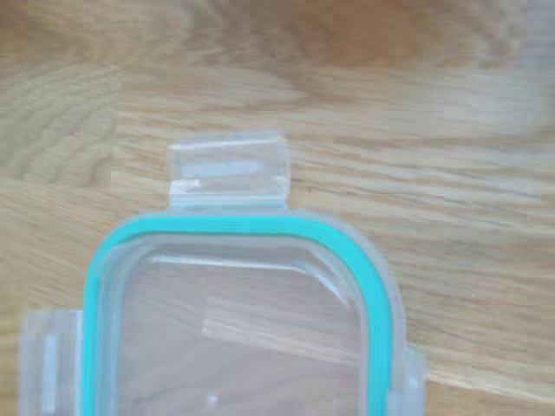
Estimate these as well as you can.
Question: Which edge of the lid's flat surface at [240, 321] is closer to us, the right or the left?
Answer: The right edge

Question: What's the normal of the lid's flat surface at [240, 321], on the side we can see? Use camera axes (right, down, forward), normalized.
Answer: (-0.30, -0.01, -0.95)

